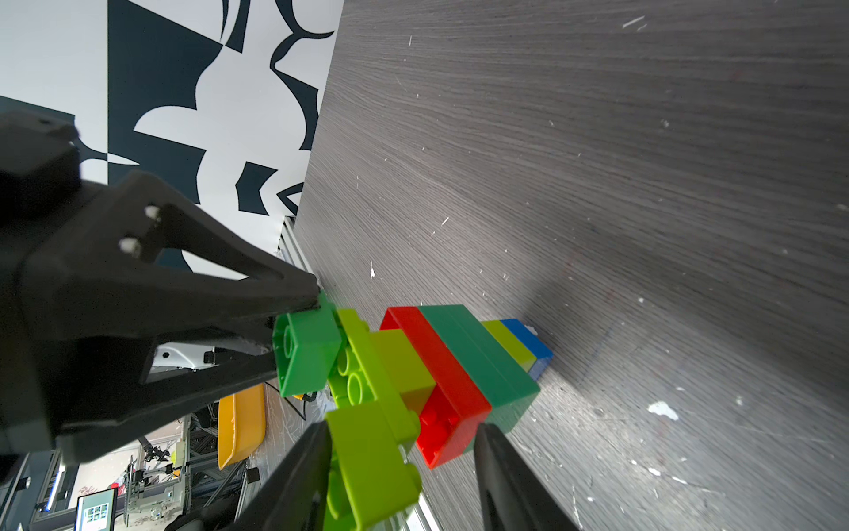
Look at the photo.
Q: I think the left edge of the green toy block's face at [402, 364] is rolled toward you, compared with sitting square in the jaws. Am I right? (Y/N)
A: Y
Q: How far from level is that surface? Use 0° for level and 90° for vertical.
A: 85°.
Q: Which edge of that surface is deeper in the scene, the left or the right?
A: The right edge.
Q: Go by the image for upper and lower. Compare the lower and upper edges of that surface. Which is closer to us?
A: The lower edge.
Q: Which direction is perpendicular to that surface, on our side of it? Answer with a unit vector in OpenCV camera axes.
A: [0.36, -0.82, -0.45]
